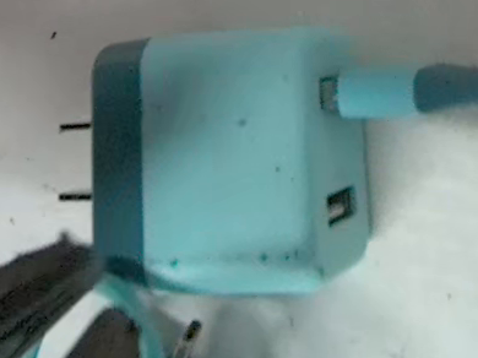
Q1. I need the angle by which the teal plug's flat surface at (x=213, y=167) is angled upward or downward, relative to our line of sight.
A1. Down by 8°

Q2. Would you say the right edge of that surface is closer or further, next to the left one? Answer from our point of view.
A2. Closer

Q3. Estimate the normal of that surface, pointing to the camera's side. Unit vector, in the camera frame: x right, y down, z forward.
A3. (-0.49, 0.13, -0.86)

